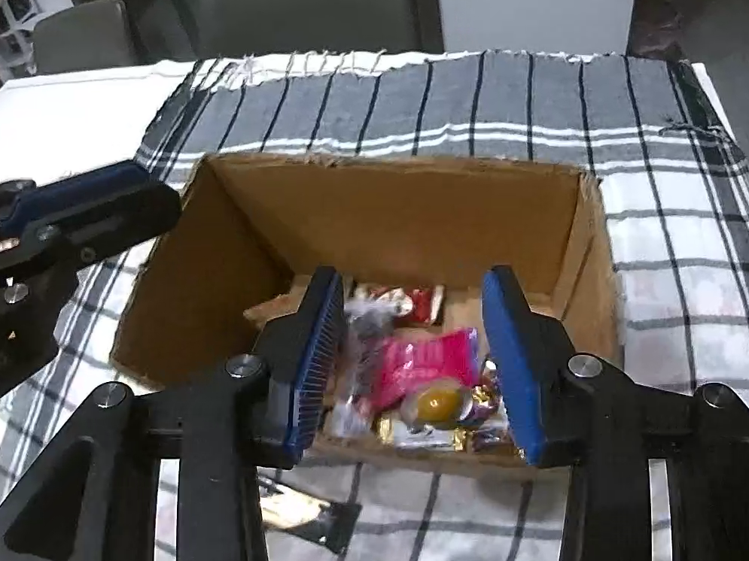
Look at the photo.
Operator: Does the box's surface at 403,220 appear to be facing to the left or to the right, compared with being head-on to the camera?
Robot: to the left
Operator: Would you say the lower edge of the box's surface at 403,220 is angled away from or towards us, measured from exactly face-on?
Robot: away from us
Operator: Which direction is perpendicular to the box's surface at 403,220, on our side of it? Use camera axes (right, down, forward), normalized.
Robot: [-0.20, 0.88, -0.44]
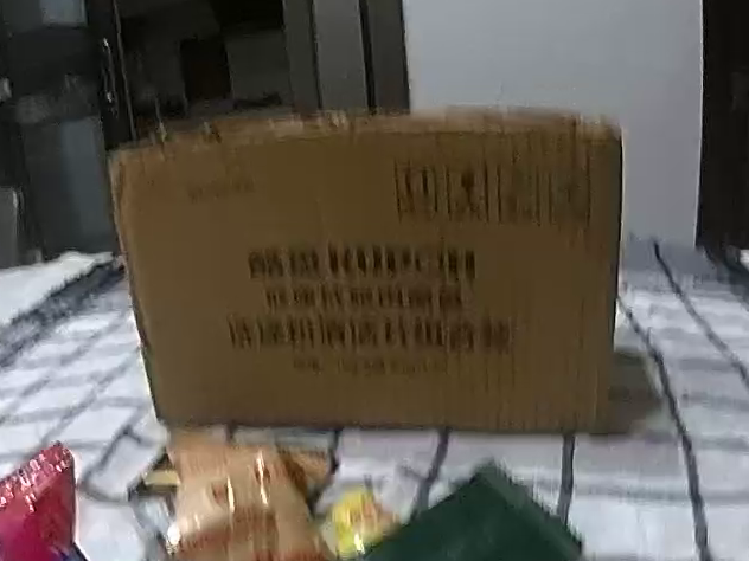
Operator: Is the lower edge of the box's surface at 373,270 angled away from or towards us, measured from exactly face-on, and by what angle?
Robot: away from us by 17 degrees
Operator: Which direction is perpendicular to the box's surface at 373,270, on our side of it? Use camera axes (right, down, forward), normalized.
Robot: [-0.18, 0.30, -0.94]
